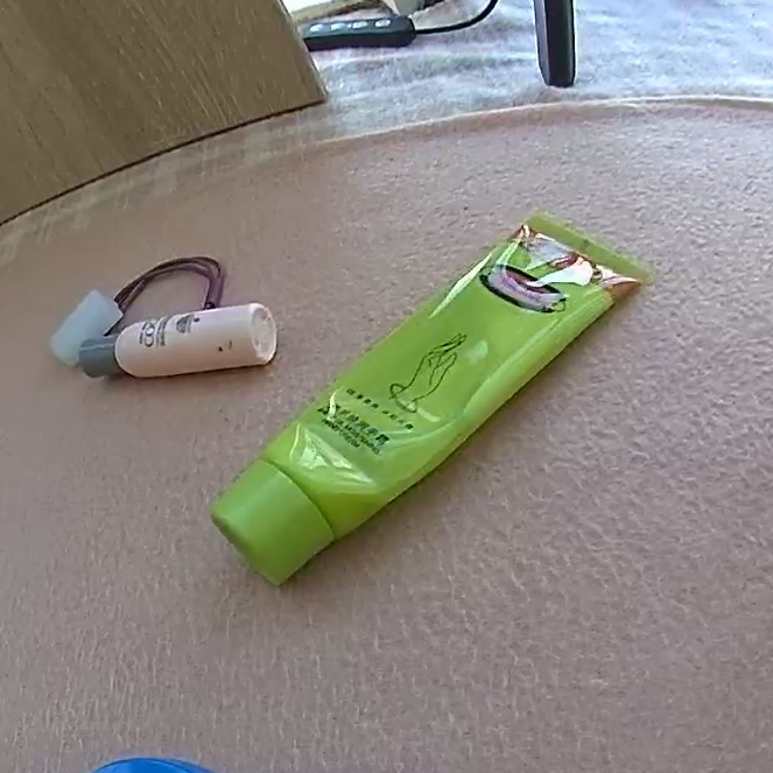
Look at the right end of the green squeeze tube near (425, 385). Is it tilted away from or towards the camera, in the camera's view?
away from the camera
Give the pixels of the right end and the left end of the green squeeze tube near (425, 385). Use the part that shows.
(612, 227) and (240, 553)
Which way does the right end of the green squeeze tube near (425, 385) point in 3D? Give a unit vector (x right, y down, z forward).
[0.67, -0.60, 0.44]
